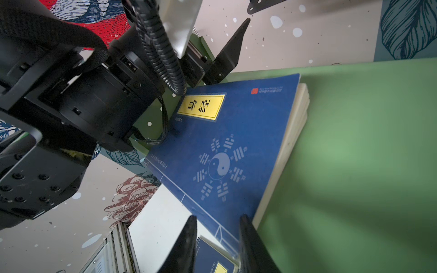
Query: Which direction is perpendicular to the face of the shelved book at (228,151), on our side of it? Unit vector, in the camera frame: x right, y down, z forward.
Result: x=-0.60, y=-0.42, z=-0.68
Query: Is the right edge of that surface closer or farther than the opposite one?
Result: Closer.
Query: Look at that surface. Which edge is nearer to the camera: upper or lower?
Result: The lower edge.
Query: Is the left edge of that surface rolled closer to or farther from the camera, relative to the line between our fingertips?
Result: Farther from the camera.
